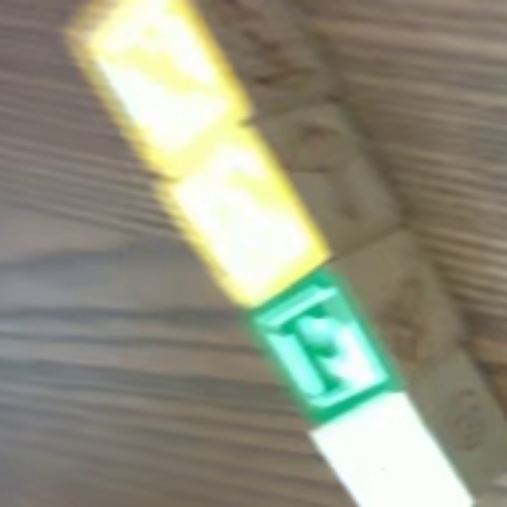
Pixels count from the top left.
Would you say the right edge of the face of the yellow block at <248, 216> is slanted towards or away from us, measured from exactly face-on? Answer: Towards
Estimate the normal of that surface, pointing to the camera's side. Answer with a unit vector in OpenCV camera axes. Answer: (-0.67, 0.30, -0.68)
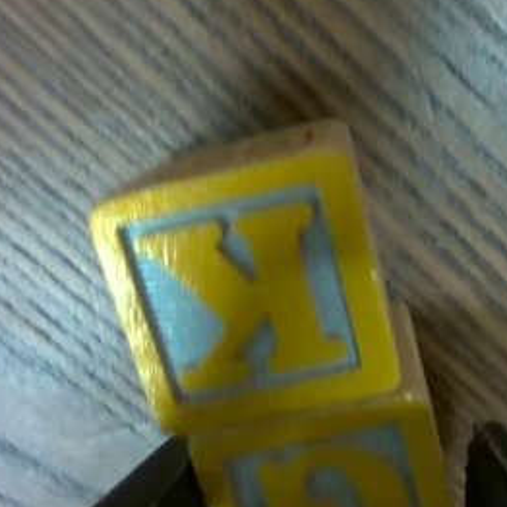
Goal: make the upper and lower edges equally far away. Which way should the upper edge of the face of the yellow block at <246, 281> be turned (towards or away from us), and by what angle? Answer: Turn it away from us by 21°
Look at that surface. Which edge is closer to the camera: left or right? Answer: Right
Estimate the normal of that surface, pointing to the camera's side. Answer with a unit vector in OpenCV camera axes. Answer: (-0.14, 0.31, -0.94)
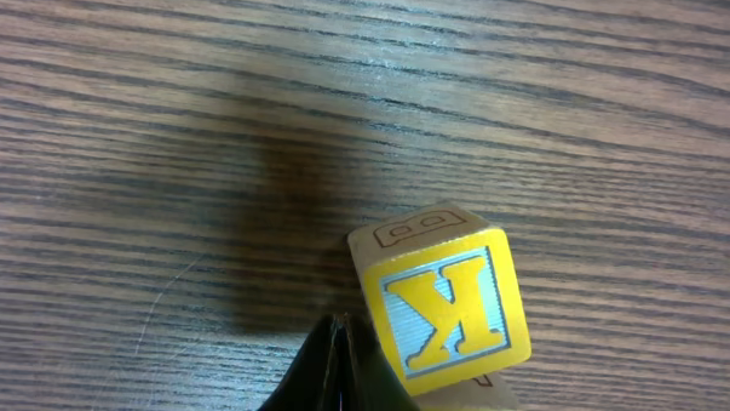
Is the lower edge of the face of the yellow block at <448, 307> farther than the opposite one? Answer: Yes
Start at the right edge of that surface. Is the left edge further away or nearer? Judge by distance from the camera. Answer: Nearer
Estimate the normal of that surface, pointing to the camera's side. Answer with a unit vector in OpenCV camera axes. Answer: (0.09, 0.13, -0.99)
